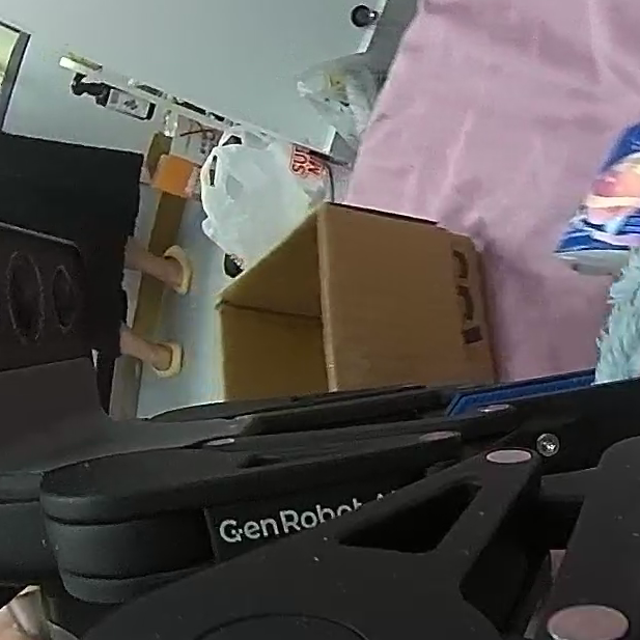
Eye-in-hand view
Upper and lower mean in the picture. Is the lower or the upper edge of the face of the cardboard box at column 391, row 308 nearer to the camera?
Lower

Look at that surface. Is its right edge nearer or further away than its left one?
Further away

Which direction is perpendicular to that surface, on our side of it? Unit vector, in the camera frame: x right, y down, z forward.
[0.39, -0.29, -0.87]

